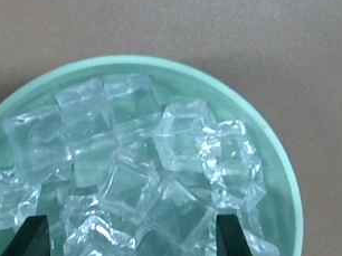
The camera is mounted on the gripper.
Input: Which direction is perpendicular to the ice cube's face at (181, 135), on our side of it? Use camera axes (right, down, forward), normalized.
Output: [-0.07, 0.23, -0.97]
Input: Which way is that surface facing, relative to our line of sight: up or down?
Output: Down
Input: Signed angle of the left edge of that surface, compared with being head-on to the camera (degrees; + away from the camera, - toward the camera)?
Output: 3
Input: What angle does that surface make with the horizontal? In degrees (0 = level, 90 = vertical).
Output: 8°
